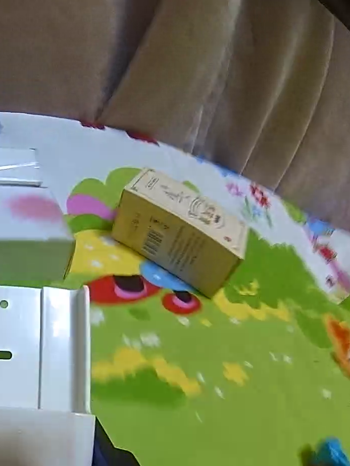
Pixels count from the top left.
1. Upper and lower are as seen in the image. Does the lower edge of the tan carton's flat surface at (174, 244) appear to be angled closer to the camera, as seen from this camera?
Nope.
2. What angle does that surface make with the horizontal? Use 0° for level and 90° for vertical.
80 degrees.
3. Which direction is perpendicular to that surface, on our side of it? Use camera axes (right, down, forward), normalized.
(-0.28, 0.45, -0.85)
